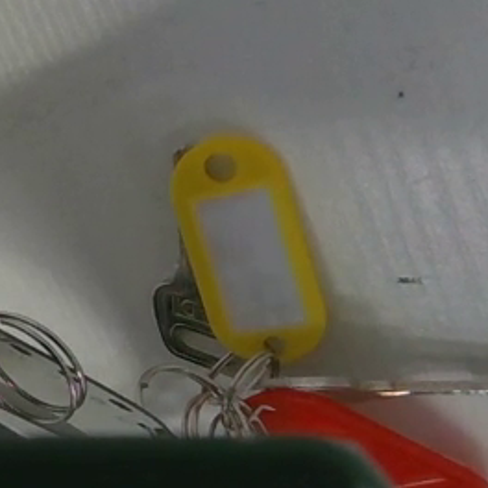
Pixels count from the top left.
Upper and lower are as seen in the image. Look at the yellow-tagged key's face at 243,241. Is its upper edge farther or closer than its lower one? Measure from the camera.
Closer
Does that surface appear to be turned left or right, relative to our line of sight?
Left
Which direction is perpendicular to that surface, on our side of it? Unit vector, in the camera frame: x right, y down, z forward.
(-0.14, 0.39, -0.91)
